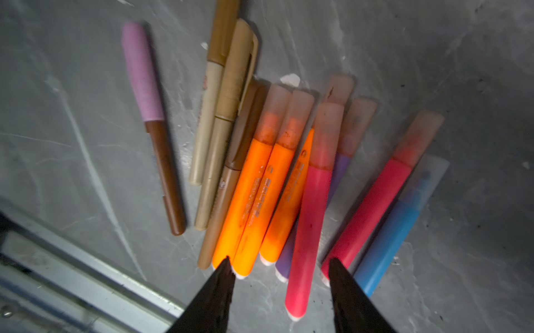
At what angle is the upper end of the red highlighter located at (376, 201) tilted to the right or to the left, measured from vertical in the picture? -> Right by 33°.
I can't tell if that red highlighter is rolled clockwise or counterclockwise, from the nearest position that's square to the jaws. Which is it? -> CW.
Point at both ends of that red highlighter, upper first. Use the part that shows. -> (435, 112) and (324, 282)
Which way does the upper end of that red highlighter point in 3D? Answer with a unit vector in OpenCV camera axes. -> x=0.49, y=-0.85, z=-0.19
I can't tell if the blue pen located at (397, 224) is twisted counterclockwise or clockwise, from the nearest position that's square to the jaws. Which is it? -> CW.
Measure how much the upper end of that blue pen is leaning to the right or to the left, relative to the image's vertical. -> Right by 30°.
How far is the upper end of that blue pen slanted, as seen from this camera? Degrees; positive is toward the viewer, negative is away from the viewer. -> 6
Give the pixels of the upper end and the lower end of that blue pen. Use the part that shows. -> (437, 156) and (359, 289)
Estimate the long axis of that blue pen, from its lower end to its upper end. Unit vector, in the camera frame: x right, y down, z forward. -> x=0.44, y=-0.88, z=-0.18
